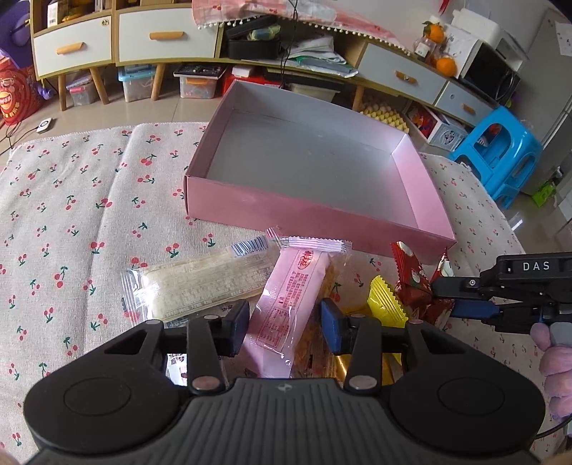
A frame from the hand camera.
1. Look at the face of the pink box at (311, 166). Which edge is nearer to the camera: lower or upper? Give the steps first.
Normal (right, down, forward): x=0.26, y=-0.55, z=-0.79
Result: the lower edge
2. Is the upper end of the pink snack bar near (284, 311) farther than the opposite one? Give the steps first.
Ends: upper (309, 245); lower (257, 376)
Axis, lower to upper (right, down, forward): x=0.35, y=-0.79, z=0.50
Result: yes
